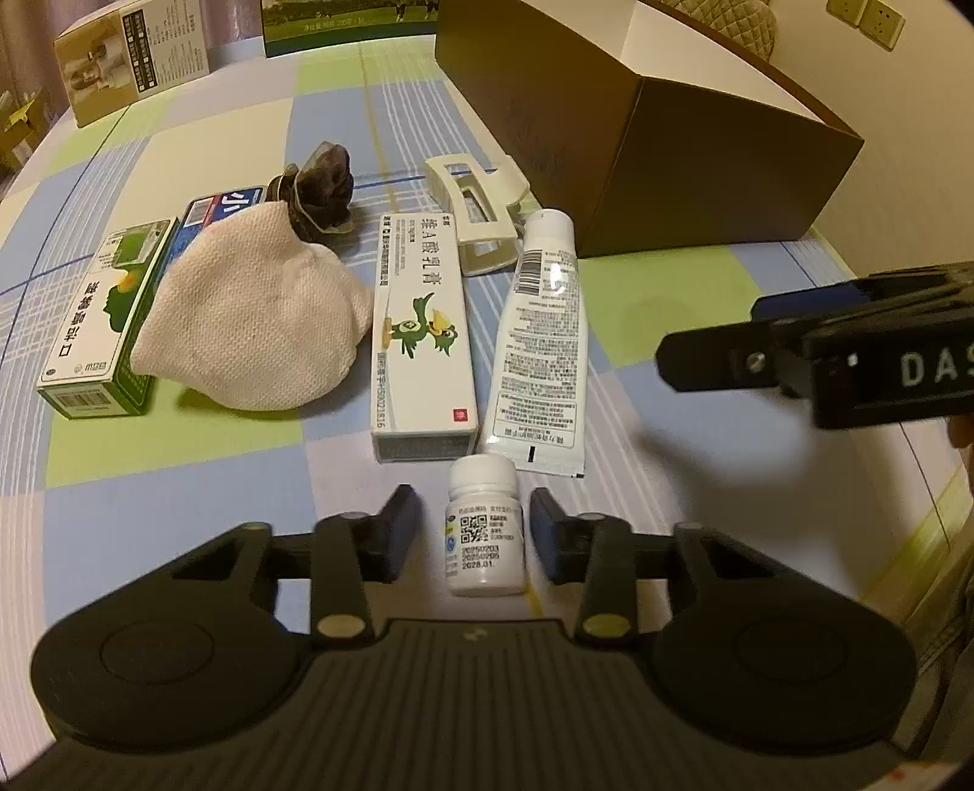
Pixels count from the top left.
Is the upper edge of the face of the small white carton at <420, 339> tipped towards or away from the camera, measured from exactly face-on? away from the camera
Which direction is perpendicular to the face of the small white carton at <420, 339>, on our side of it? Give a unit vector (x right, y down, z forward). x=0.13, y=-0.50, z=-0.86
